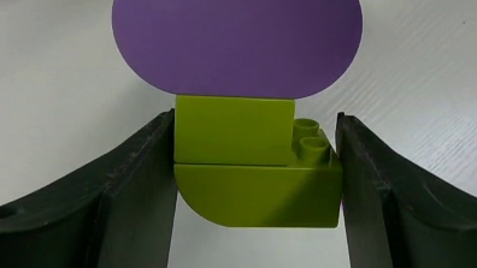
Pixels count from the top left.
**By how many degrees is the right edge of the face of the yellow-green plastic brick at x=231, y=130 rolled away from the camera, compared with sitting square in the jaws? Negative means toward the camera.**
6

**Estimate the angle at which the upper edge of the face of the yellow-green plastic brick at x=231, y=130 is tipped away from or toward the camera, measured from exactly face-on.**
22 degrees toward

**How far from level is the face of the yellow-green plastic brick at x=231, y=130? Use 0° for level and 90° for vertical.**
22 degrees

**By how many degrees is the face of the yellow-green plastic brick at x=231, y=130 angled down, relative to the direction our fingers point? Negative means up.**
-35

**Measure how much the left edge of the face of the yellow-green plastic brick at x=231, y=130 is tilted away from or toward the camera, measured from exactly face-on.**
1 degree toward

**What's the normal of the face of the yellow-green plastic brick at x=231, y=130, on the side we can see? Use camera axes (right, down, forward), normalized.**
(0.03, 0.38, -0.92)

